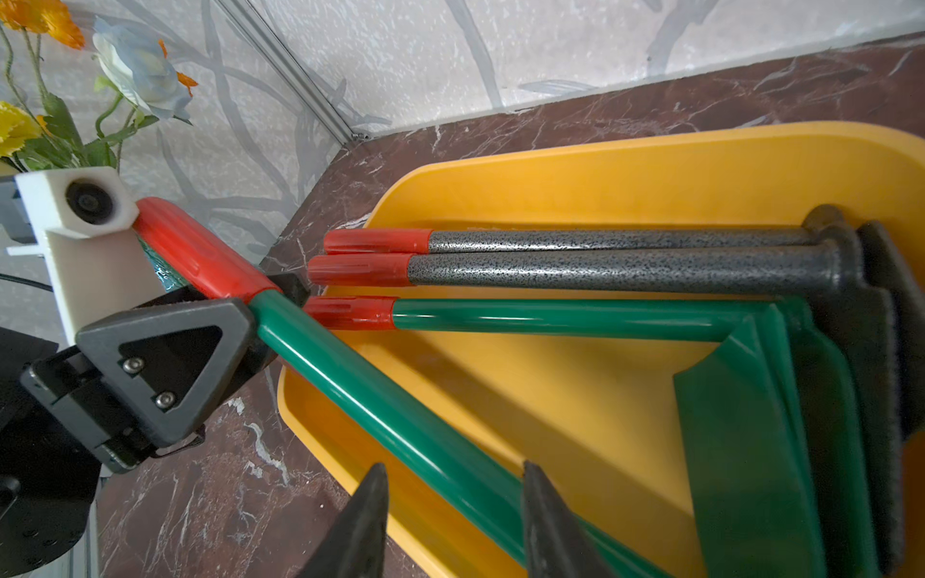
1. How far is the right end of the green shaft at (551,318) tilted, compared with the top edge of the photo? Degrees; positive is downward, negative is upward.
2
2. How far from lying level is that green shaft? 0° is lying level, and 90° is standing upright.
14 deg
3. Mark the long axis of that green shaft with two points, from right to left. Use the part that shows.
(767,325) and (392,312)
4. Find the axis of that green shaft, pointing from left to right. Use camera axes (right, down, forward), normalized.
(0.96, 0.01, -0.29)
